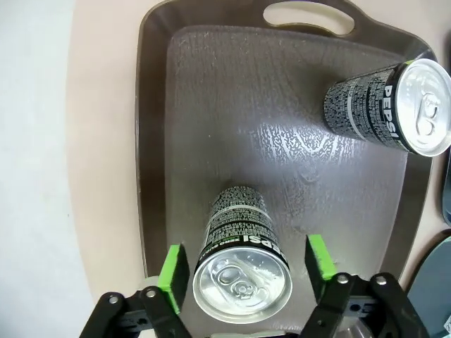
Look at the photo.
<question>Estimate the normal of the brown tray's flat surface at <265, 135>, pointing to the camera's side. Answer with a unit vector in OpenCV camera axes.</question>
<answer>[-0.01, 0.22, -0.97]</answer>
